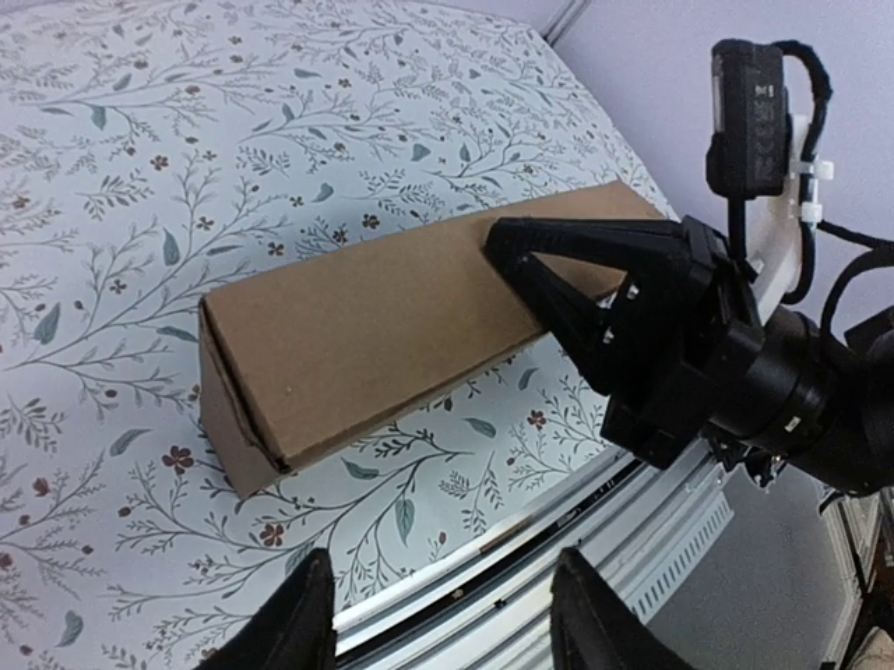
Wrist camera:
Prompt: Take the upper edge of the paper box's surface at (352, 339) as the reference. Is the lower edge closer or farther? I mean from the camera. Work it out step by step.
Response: Normal (right, down, forward): (0.41, -0.50, -0.76)
Result: closer

